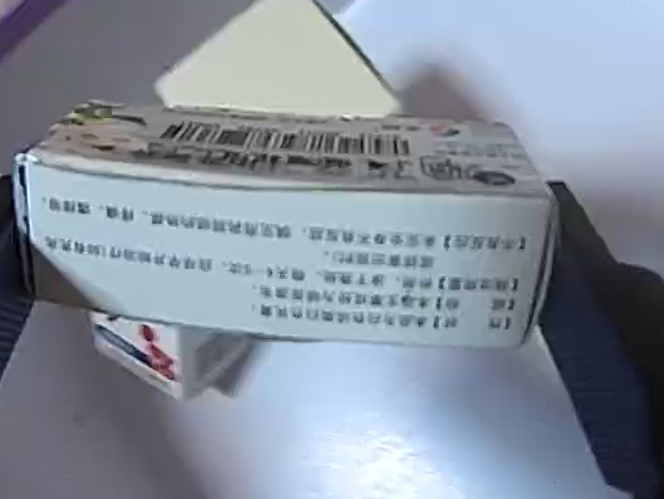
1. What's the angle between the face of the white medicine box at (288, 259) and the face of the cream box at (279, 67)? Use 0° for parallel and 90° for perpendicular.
39°
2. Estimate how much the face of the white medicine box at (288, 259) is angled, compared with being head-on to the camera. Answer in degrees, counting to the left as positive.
6
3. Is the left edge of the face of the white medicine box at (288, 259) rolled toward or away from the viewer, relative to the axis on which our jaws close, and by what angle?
away by 6°
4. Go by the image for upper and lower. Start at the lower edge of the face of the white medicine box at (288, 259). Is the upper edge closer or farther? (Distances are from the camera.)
closer
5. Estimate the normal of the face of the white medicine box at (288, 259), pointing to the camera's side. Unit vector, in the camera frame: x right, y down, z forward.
(-0.04, 0.44, -0.90)
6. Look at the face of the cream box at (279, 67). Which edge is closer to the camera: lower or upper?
lower
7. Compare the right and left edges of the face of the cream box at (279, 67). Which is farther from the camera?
left
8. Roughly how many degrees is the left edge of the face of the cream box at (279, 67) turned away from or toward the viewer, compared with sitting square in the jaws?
away by 20°
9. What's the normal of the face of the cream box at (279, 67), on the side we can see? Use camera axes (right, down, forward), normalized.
(-0.29, -0.17, -0.94)
